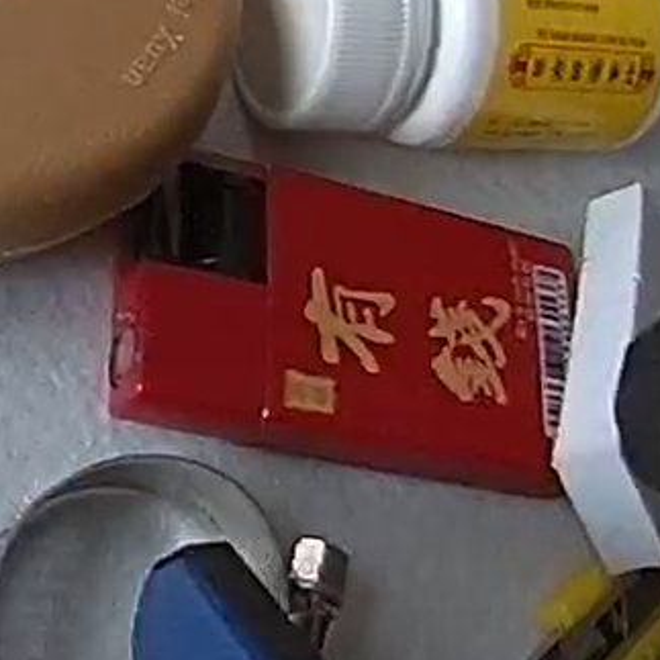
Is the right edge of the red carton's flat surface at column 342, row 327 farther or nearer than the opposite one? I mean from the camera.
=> Farther
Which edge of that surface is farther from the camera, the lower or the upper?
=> Upper
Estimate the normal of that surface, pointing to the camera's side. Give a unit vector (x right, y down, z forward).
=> [0.50, -0.36, -0.79]
